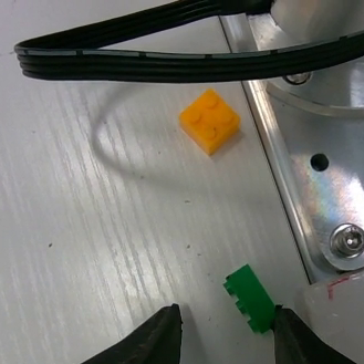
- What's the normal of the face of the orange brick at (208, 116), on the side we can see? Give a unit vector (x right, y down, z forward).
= x=-0.16, y=-0.08, z=-0.98
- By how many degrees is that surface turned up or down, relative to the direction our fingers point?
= up by 44 deg
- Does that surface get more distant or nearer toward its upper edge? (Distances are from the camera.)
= more distant
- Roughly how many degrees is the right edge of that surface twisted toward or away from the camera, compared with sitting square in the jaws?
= toward by 1 deg
